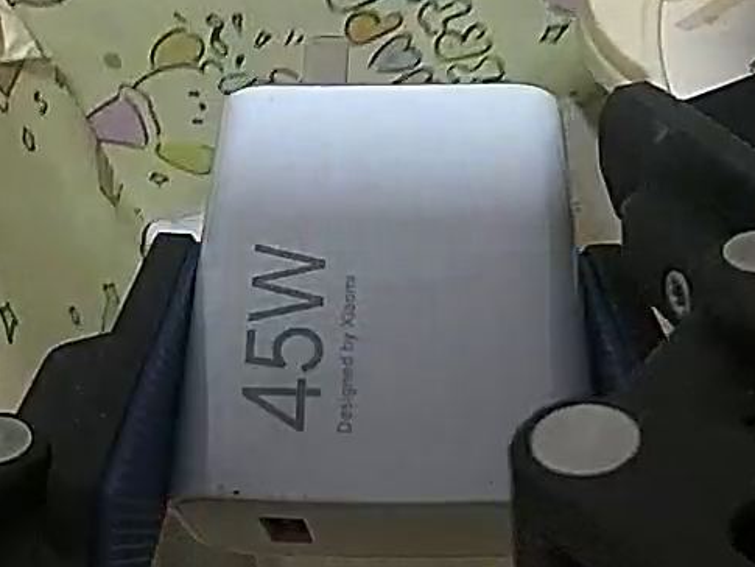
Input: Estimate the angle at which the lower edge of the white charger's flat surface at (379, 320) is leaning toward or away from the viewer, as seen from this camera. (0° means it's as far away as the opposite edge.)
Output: 24 deg toward the viewer
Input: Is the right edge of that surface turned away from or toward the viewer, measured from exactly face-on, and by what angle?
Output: 2 deg toward the viewer
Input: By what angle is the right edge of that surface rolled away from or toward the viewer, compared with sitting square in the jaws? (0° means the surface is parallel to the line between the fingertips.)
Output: 2 deg toward the viewer
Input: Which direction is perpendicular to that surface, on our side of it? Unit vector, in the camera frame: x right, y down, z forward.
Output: [-0.03, -0.44, -0.90]
